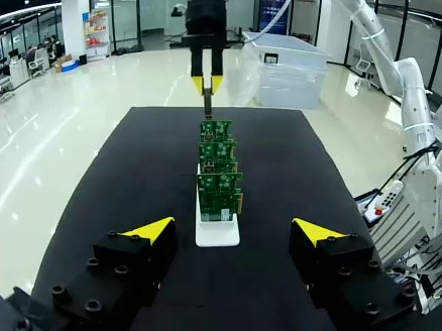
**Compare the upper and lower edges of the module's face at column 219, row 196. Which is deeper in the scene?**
The lower edge

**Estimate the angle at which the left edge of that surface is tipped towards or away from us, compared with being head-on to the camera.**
5° towards us

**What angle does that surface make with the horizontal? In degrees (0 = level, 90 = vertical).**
88°

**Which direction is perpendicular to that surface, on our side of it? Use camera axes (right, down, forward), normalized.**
[0.07, 0.63, -0.78]

